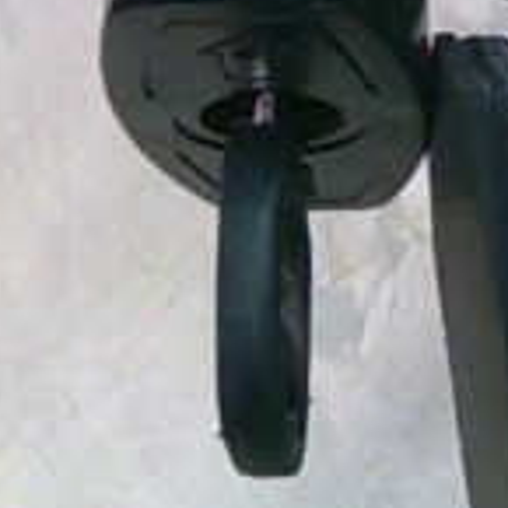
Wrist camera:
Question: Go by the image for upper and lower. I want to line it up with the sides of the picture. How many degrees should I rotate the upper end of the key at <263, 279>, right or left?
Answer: turn it right by 1 deg

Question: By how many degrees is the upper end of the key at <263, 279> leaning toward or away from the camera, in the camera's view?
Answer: away by 2 deg

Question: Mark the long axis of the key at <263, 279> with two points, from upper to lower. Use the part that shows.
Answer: <260, 92> and <266, 478>

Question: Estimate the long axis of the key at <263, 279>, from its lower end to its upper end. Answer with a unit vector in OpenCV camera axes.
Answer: x=-0.01, y=-1.00, z=0.04

